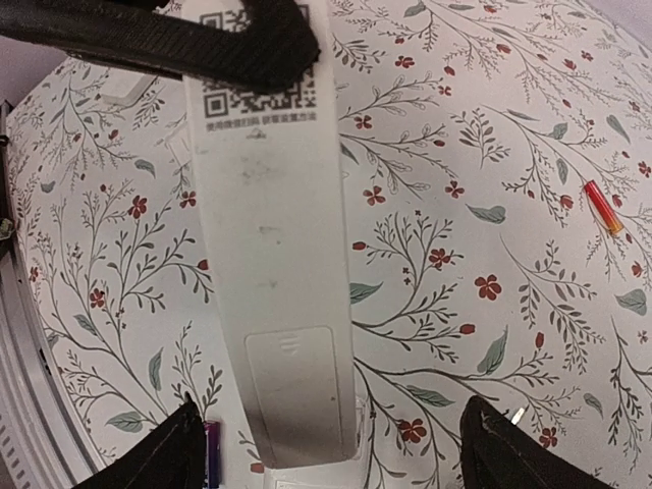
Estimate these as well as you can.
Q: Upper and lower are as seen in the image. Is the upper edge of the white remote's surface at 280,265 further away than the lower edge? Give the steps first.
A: Normal (right, down, forward): (0.11, 0.31, -0.95)
Result: No
